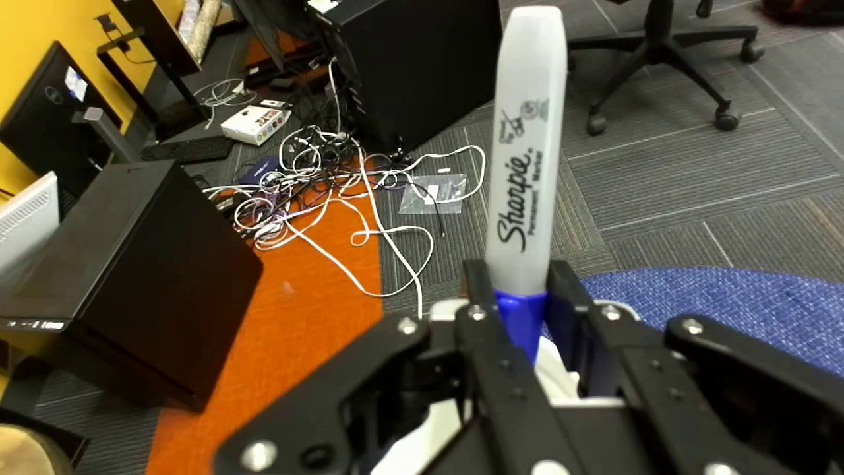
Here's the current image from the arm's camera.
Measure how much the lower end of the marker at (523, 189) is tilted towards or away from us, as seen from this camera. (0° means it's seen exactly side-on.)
14 degrees away
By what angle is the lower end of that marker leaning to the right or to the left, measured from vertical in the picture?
2 degrees left
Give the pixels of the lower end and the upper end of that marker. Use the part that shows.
(517, 359) and (530, 6)
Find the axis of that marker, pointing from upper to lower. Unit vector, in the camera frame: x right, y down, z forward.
(0.03, 0.95, 0.31)
